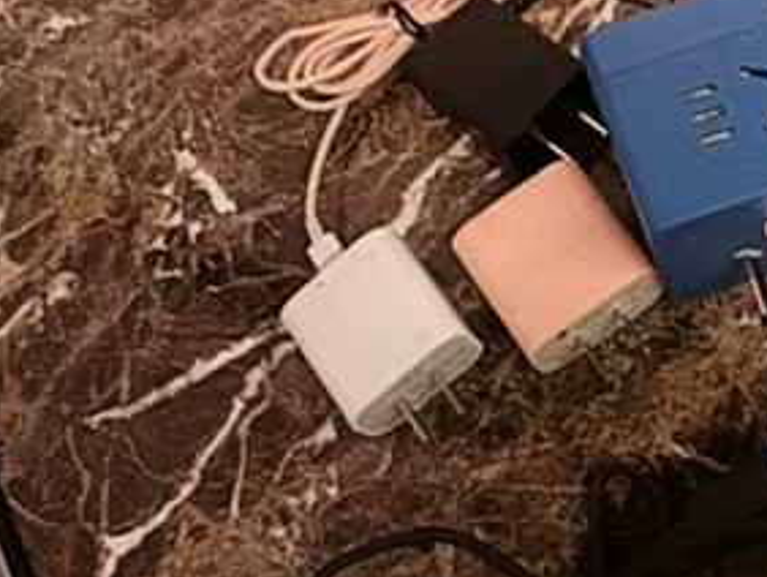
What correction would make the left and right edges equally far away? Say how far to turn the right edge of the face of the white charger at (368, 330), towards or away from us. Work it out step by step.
Normal (right, down, forward): (-0.38, -0.28, -0.88)
Result: Turn it 24 deg away from us
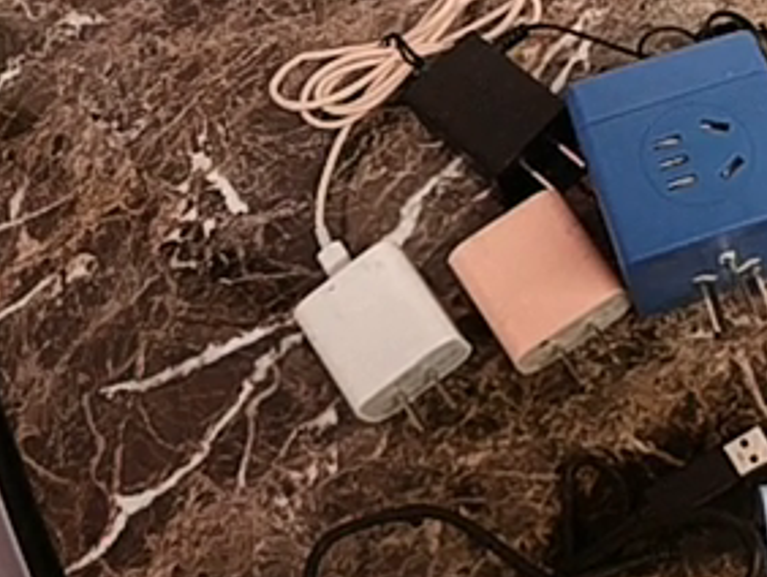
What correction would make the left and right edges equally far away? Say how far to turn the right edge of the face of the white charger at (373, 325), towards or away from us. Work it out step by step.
Normal (right, down, forward): (-0.31, -0.28, -0.91)
Result: Turn it 20 deg away from us
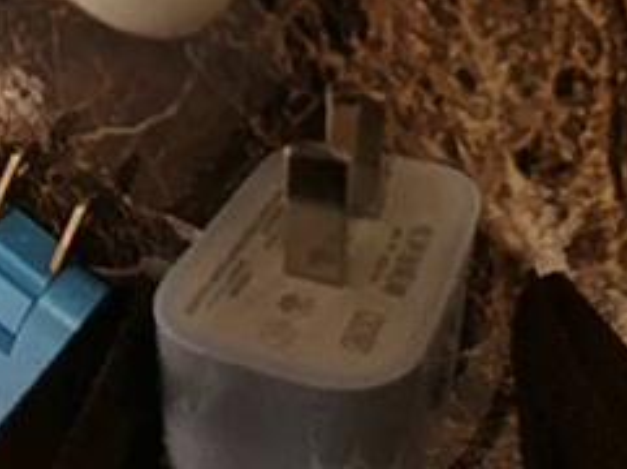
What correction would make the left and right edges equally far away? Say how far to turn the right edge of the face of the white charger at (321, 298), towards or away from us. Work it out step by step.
Normal (right, down, forward): (0.10, -0.79, -0.61)
Result: Turn it 9 deg towards us
